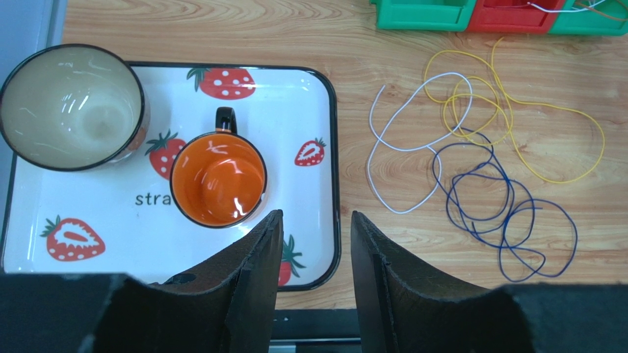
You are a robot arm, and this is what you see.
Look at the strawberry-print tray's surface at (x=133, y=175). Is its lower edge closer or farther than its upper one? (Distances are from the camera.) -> closer
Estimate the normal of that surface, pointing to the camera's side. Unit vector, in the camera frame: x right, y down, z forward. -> [0.09, -0.17, -0.98]
